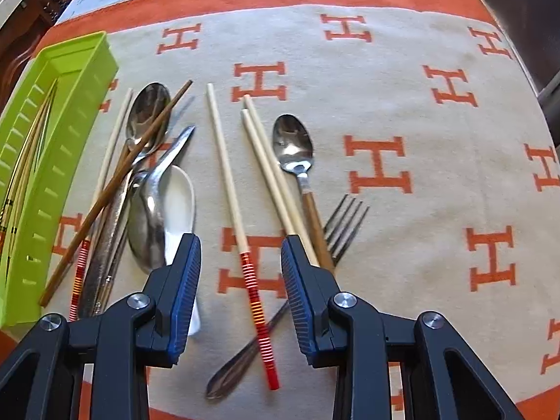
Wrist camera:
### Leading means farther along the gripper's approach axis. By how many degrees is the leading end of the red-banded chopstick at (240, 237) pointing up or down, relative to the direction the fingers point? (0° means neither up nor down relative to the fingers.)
up by 46°

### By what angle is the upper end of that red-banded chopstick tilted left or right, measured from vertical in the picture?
left by 12°

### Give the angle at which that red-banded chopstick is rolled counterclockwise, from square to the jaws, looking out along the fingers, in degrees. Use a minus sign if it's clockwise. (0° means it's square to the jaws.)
16

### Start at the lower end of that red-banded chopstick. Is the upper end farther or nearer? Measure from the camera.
farther

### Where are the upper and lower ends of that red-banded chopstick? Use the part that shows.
(208, 83) and (275, 389)

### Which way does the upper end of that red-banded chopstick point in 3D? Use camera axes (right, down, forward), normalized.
[-0.26, -0.90, 0.34]

